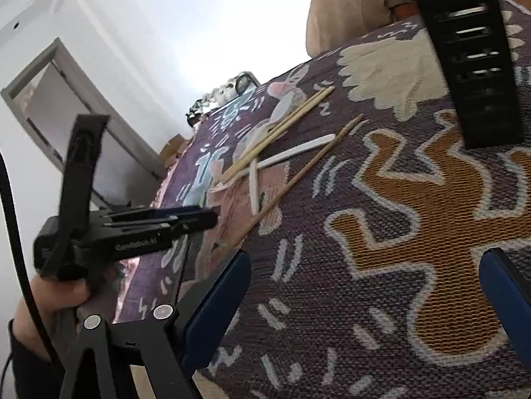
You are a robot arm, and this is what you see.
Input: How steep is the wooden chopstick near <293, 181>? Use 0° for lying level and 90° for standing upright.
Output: 0°
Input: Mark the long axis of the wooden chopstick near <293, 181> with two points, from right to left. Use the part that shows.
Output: <362, 114> and <227, 250>
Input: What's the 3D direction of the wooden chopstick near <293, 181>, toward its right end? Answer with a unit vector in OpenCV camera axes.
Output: [0.71, -0.70, -0.09]
